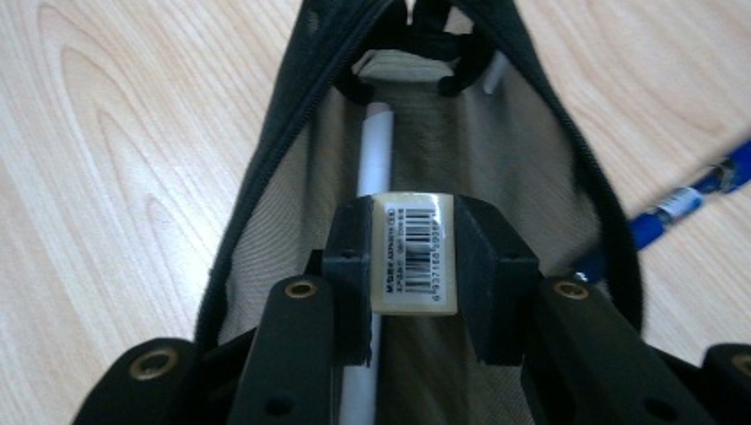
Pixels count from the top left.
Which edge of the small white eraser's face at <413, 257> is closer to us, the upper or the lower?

the lower edge

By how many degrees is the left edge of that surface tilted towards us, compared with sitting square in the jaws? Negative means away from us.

-2

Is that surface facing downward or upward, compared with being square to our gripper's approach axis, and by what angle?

34° upward

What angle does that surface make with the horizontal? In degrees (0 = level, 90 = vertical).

4°

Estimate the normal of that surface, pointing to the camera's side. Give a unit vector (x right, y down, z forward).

[-0.02, -0.27, -0.96]

